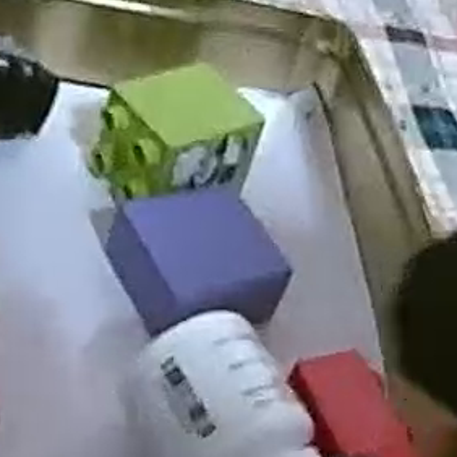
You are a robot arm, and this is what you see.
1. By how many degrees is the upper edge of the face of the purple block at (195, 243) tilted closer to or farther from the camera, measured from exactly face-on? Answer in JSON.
{"direction": "farther", "degrees": 44}
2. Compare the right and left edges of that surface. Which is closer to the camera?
the left edge
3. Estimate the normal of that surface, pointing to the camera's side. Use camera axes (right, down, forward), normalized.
(0.26, -0.69, -0.68)
